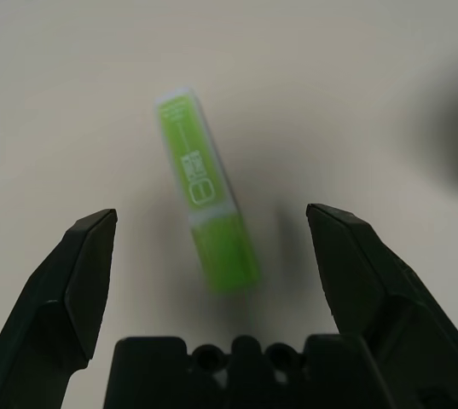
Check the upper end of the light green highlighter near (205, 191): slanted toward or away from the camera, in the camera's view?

away from the camera

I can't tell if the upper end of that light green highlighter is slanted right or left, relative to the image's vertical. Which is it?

left

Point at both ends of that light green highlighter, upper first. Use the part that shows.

(171, 92) and (238, 289)

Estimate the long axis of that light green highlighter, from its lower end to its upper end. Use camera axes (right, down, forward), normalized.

x=-0.32, y=-0.92, z=0.21

